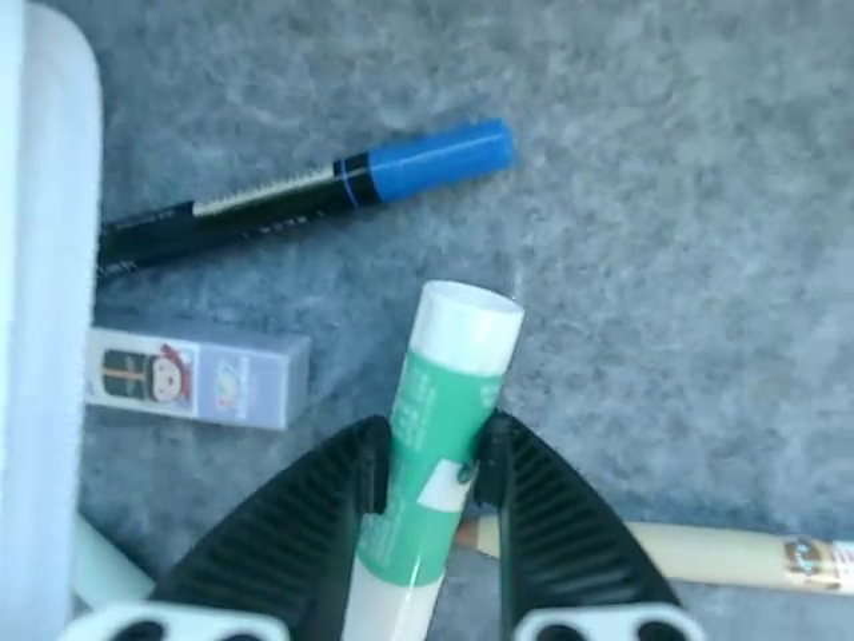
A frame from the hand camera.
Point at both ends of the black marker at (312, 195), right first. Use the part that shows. (512, 134) and (90, 261)
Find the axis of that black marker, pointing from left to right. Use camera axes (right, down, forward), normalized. x=0.95, y=-0.25, z=-0.17
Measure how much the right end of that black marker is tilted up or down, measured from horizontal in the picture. up by 17 degrees
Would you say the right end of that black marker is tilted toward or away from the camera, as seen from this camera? toward
